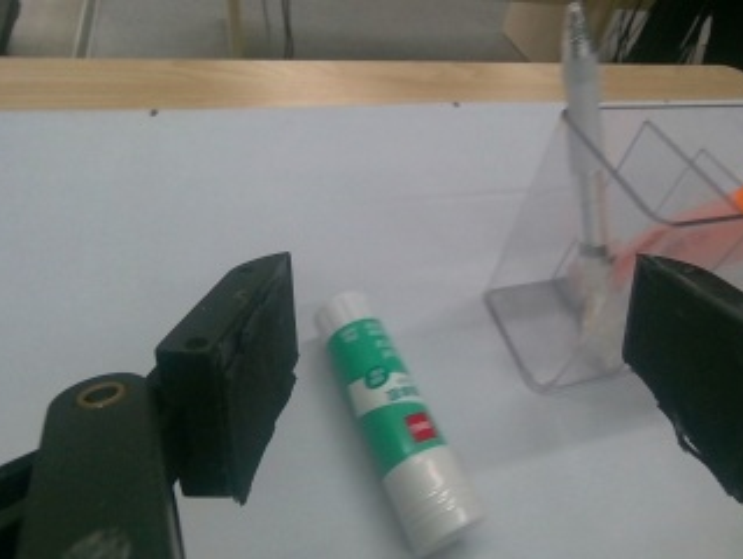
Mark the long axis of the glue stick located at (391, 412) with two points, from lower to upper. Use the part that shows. (454, 539) and (333, 298)
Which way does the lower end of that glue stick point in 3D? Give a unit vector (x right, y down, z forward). (0.41, 0.73, -0.54)
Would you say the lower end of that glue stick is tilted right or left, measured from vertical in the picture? right
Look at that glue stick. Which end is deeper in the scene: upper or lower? upper
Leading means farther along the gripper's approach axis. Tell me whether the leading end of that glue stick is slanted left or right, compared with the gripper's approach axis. left
